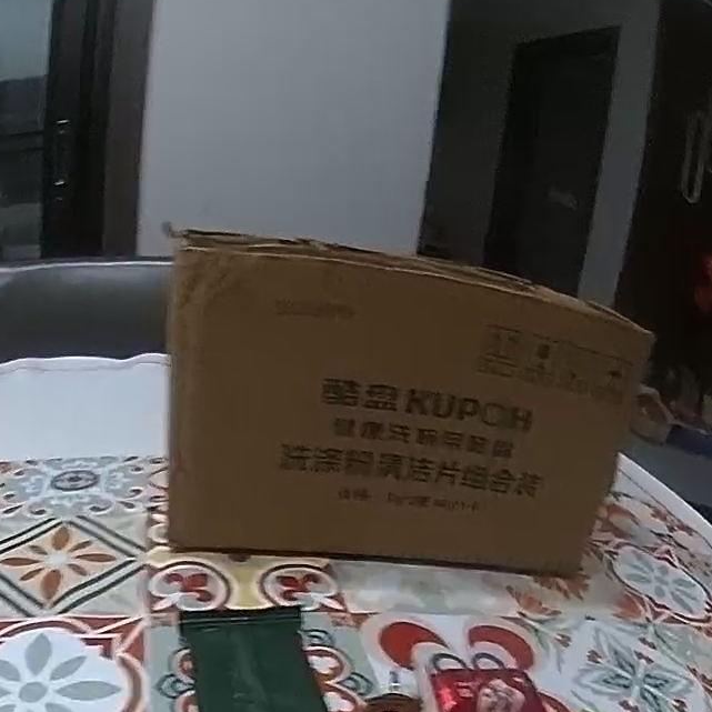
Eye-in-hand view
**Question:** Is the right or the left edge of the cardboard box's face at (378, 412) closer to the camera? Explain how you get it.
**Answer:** Normal (right, down, forward): x=0.20, y=0.26, z=-0.94
Result: Left.

